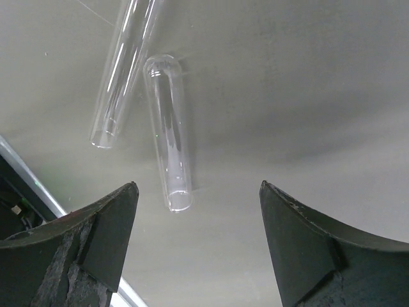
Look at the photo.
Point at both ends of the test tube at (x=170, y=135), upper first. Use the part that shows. (x=161, y=54) and (x=178, y=211)
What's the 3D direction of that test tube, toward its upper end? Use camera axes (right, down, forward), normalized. [-0.02, -0.83, -0.56]
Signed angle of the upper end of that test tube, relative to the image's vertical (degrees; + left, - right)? 6
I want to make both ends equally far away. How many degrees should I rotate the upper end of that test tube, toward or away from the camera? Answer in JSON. {"turn": "away", "degrees": 33}
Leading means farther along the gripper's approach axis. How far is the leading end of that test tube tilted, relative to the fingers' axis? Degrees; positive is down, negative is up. -74
